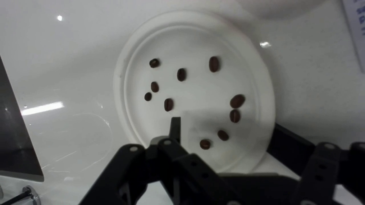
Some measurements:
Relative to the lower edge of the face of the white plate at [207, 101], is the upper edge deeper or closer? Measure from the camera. closer
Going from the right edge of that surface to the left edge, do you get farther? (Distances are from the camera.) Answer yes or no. yes
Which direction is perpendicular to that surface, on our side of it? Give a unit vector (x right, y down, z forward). x=-0.49, y=0.24, z=-0.84
